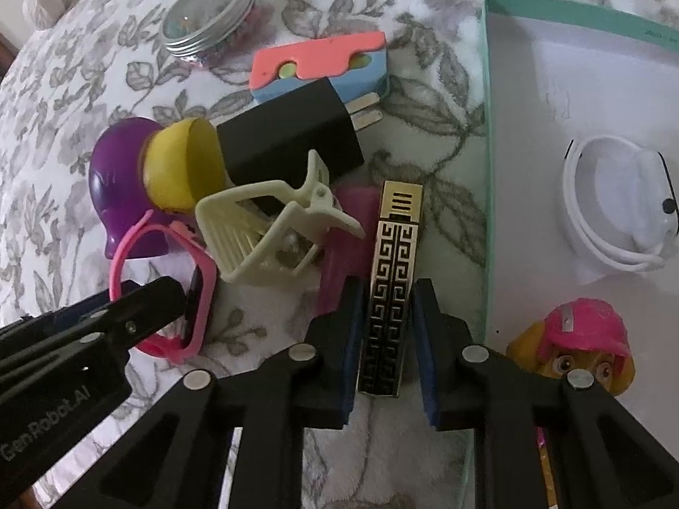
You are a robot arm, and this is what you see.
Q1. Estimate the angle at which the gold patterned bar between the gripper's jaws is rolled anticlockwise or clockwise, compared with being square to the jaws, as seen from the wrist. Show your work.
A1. Ends: upper (403,182); lower (377,396)
Axis, lower to upper (right, down, forward): (0.14, -0.99, 0.04)
Fingers: (0.12, -0.41, 0.90)
Result: Clockwise by 8°

